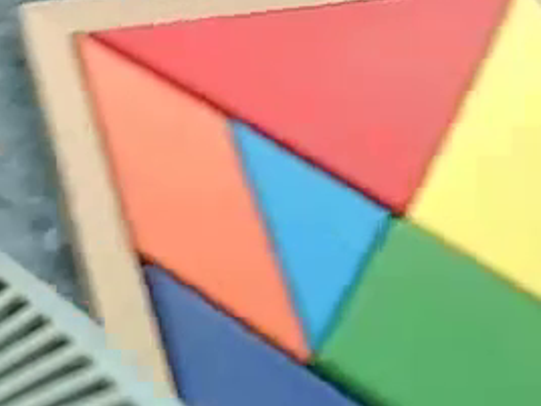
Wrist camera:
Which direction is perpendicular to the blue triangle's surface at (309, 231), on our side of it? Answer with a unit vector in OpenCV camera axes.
x=0.32, y=-0.39, z=-0.87
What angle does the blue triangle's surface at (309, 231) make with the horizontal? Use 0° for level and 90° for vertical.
1 degree
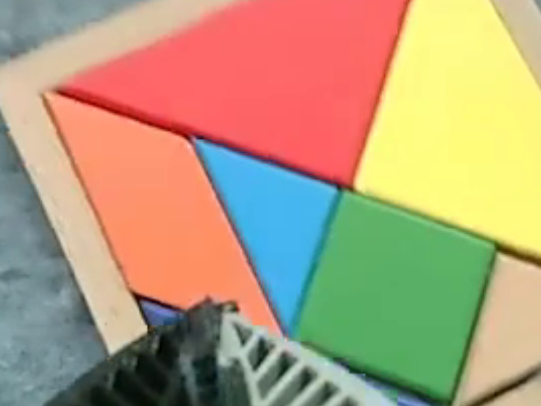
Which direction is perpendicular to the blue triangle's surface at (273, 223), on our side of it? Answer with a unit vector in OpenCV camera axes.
x=0.03, y=-0.24, z=-0.97
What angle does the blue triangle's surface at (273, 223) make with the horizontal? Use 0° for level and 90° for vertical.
1 degree
